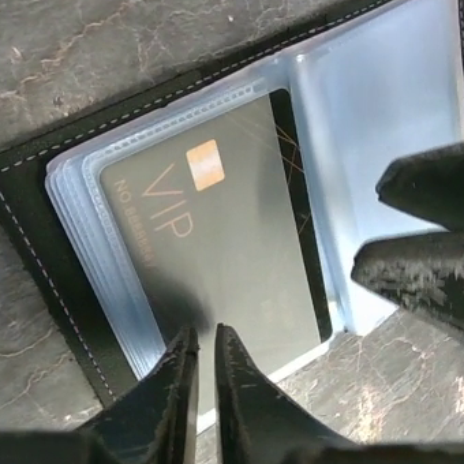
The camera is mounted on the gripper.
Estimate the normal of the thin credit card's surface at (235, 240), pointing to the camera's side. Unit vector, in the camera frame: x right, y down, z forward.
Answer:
(0.52, 0.24, -0.82)
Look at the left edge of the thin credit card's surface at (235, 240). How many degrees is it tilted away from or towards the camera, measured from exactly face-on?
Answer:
Towards the camera by 33°.
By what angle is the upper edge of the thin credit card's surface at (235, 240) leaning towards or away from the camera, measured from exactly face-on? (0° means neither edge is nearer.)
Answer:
Towards the camera by 17°.
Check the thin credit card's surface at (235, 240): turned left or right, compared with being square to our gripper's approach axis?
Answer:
Right.
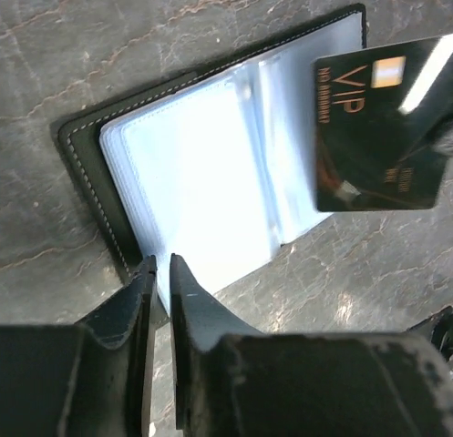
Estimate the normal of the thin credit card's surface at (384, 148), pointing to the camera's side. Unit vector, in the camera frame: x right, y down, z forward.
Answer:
(-0.31, 0.64, -0.70)
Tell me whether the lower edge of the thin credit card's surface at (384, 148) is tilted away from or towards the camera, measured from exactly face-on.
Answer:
Away from the camera.
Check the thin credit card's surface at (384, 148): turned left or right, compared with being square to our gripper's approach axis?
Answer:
Left.
